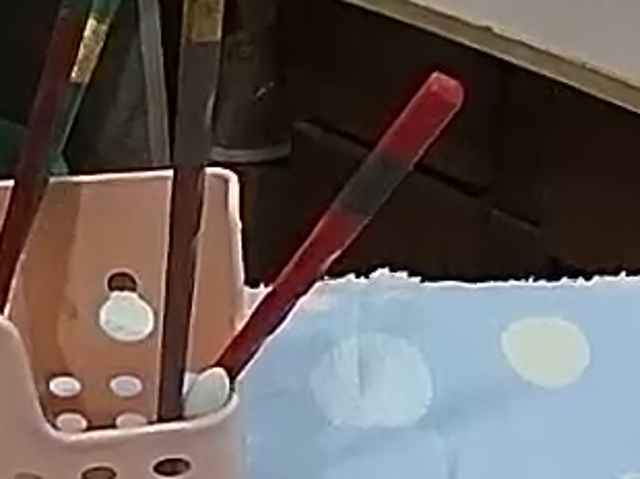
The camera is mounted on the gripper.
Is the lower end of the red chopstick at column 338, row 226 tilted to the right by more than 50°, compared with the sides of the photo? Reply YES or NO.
NO
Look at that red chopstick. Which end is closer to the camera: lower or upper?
the upper end
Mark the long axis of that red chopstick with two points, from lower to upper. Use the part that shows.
column 219, row 374 and column 456, row 80
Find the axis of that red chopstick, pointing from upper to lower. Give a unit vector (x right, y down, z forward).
x=-0.46, y=0.58, z=0.67
